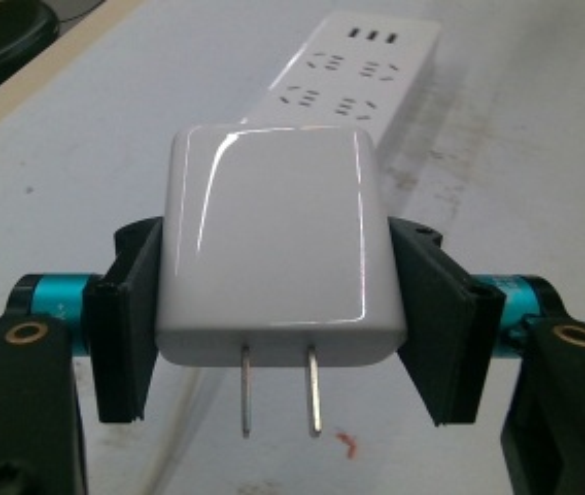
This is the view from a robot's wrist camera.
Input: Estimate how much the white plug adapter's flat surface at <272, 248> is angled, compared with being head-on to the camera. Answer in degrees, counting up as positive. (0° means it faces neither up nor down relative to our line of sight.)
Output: 30
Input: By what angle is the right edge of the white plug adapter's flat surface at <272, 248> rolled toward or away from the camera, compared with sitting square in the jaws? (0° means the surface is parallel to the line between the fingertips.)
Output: 3 degrees toward.
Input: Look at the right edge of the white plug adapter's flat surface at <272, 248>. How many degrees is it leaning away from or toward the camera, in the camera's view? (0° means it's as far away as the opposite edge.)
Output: 2 degrees away.
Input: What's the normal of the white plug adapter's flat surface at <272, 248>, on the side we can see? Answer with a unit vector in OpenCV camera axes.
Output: (0.07, -0.50, -0.86)
